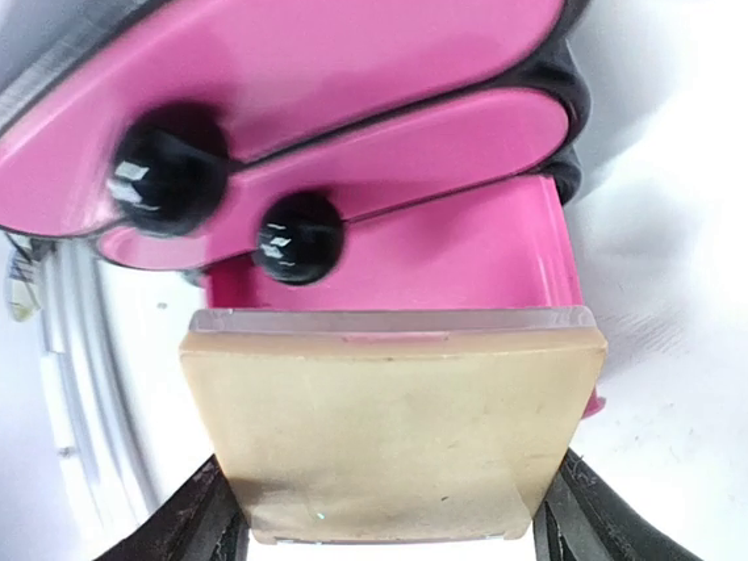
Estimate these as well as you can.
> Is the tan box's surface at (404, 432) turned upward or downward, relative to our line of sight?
downward
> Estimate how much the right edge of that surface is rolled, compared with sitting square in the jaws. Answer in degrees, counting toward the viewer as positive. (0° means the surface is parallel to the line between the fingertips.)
-1
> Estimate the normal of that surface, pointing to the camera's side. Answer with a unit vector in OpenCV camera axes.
[-0.01, 0.49, -0.87]
